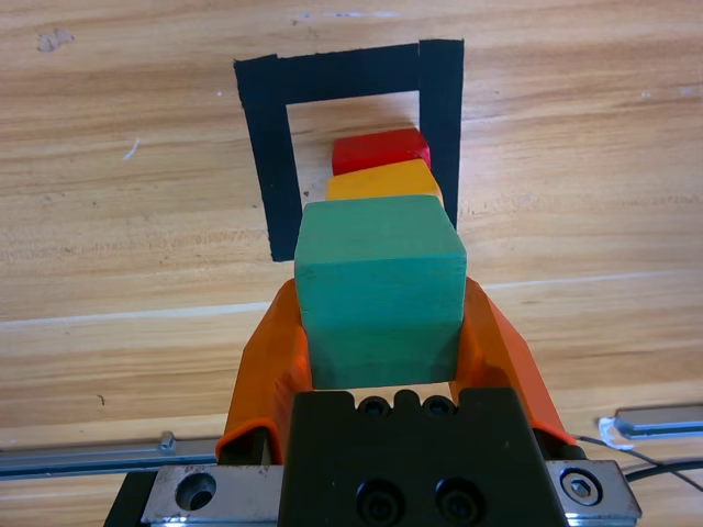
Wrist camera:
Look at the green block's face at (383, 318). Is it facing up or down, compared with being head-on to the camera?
Down.

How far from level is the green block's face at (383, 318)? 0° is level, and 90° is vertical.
4 deg.

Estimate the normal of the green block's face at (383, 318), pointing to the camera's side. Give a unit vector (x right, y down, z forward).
(-0.02, 0.54, -0.84)

